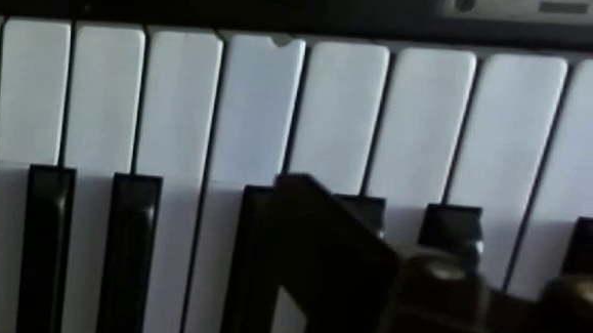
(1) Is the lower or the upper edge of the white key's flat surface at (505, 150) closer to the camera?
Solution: upper
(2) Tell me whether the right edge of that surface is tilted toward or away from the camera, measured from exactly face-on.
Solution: away
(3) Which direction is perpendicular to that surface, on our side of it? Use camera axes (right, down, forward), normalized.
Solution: x=0.25, y=0.33, z=-0.91
